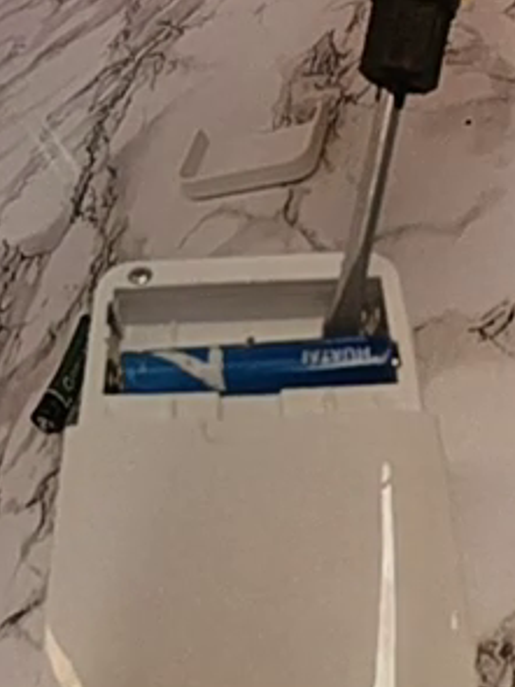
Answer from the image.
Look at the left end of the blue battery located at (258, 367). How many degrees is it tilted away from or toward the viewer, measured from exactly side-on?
Toward the viewer by 1°.

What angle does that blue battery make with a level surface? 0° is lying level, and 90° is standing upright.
22°.

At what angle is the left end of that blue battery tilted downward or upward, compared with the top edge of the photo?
Downward by 3°.

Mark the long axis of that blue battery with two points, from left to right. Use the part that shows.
(119, 375) and (397, 359)

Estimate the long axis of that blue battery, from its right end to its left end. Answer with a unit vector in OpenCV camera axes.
x=-1.00, y=0.06, z=-0.02

